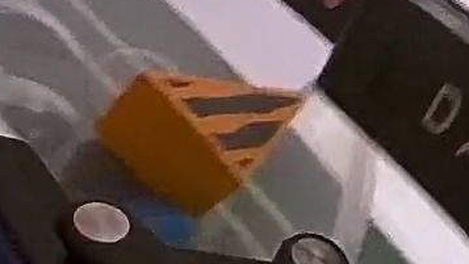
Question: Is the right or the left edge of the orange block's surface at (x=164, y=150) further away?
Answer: the left edge

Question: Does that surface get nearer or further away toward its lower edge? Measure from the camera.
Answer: further away

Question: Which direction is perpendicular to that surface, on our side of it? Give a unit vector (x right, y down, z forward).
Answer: x=-0.43, y=0.48, z=-0.76

